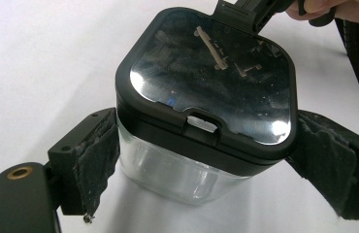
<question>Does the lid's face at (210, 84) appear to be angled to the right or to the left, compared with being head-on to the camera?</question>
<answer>To the right</answer>
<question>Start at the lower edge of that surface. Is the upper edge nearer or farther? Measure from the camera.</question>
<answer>Farther</answer>
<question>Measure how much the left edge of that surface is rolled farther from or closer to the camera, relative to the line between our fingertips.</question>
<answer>Closer to the camera by 11 degrees</answer>
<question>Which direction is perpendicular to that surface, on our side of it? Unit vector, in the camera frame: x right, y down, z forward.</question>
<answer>(0.19, -0.54, -0.82)</answer>
